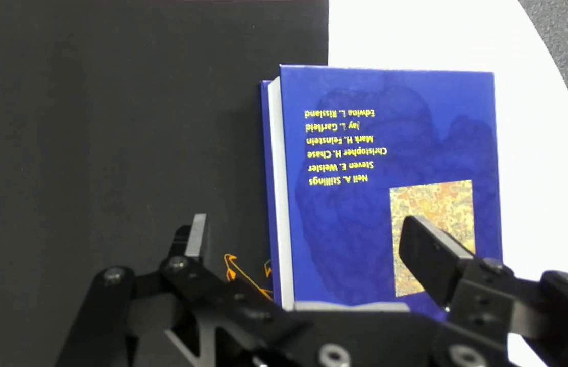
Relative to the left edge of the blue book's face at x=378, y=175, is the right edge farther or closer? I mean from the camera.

Farther

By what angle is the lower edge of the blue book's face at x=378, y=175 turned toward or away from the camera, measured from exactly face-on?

1 degree toward the camera

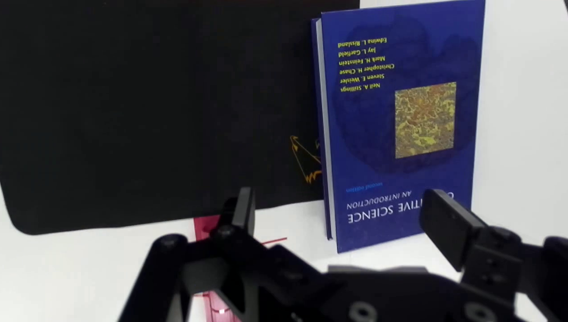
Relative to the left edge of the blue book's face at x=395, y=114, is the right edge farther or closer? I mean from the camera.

Farther

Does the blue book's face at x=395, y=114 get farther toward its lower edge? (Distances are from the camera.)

Yes

